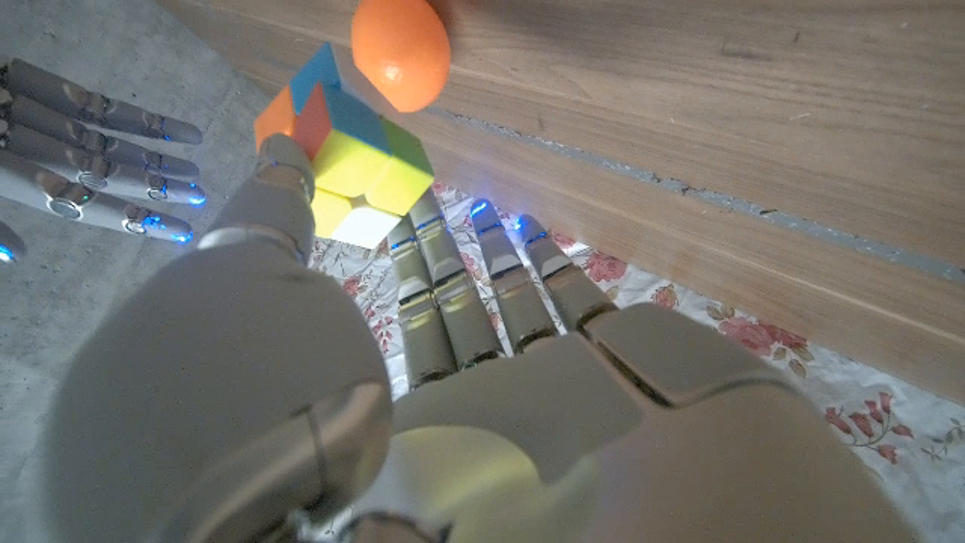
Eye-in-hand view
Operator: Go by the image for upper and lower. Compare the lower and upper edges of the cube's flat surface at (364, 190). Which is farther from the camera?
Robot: lower
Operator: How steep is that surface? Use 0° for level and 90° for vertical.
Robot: 57 deg
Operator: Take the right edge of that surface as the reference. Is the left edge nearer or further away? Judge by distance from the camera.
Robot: nearer
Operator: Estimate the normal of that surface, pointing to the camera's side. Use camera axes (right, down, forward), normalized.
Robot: x=0.39, y=0.78, z=-0.49
